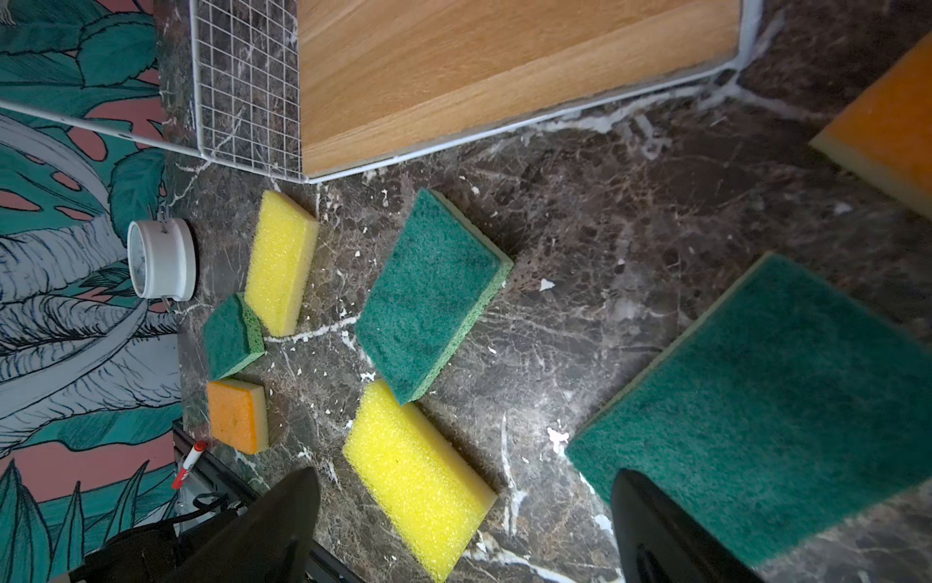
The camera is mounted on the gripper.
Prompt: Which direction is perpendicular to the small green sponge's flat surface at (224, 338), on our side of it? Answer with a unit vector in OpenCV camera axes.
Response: (-0.55, 0.04, -0.83)

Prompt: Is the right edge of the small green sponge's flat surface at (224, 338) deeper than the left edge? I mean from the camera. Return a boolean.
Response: False

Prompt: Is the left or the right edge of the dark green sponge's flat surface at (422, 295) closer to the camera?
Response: Right.

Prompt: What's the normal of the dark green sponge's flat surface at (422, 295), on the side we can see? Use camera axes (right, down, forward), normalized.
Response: (-0.56, 0.05, -0.83)

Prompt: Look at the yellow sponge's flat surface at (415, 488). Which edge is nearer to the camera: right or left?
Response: Right.

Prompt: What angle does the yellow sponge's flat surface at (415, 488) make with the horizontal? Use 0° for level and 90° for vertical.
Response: 1°.

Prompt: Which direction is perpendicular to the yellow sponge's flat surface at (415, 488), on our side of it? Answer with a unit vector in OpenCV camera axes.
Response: (-0.56, 0.04, -0.83)

